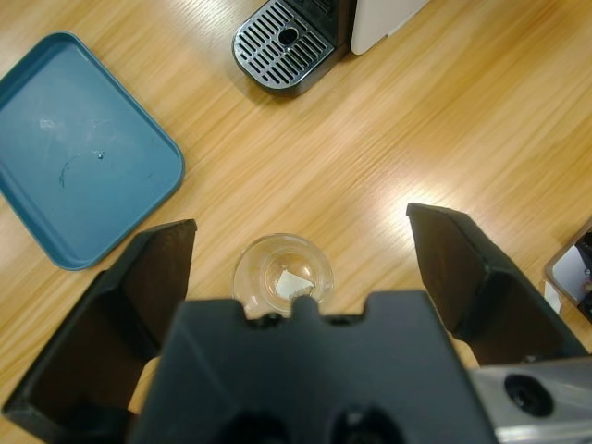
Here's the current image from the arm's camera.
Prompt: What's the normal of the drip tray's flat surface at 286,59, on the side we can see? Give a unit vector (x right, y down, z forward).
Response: [-0.07, -0.10, -0.99]

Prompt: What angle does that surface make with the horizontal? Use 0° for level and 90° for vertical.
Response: 2 degrees.

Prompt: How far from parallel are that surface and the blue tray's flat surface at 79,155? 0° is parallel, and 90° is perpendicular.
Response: 1 degree.

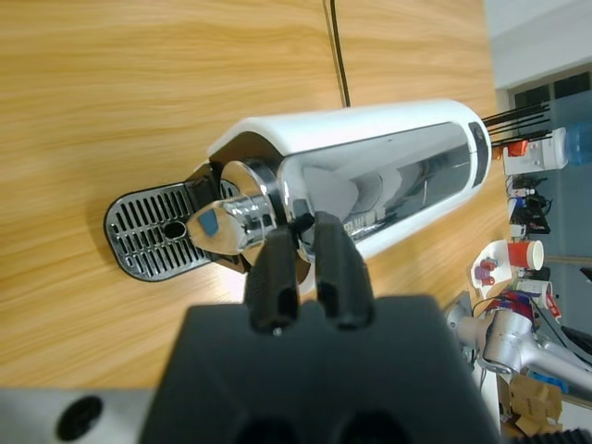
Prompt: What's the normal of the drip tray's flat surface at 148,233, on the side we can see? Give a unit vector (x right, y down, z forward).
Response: [0.57, 0.01, -0.82]

